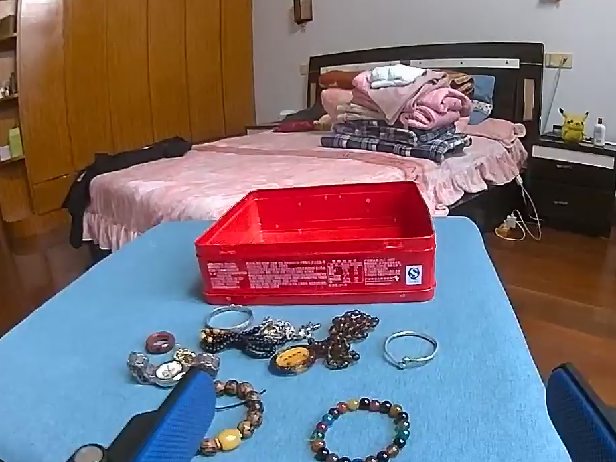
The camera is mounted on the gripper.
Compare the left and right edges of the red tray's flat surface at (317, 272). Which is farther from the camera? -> The left edge
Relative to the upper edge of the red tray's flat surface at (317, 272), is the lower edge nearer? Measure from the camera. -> No
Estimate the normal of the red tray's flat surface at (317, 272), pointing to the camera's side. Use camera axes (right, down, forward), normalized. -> [-0.16, 0.32, -0.94]
